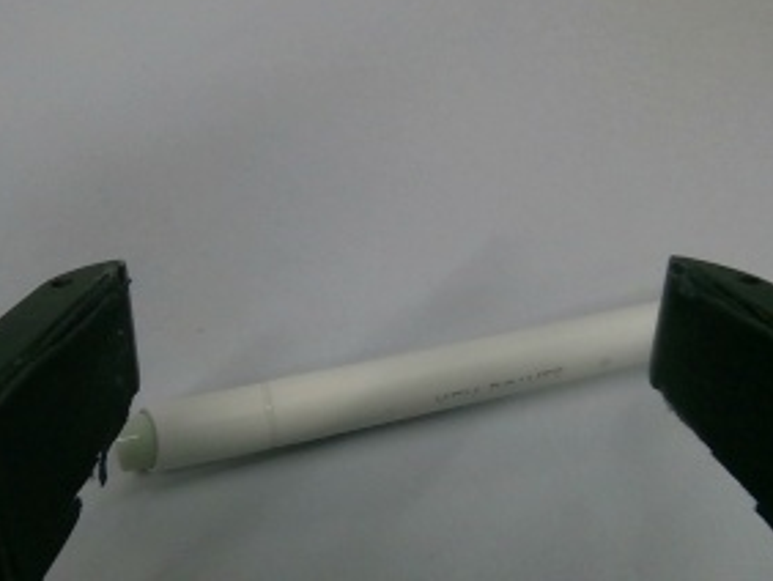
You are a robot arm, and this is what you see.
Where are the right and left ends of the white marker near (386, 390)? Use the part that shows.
(664, 327) and (117, 449)
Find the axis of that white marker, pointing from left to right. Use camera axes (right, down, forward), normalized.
(0.95, -0.18, 0.25)
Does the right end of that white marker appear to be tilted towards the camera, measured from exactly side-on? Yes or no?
no
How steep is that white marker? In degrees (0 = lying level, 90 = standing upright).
1°
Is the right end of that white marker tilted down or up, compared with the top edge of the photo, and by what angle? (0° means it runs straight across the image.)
up by 13°
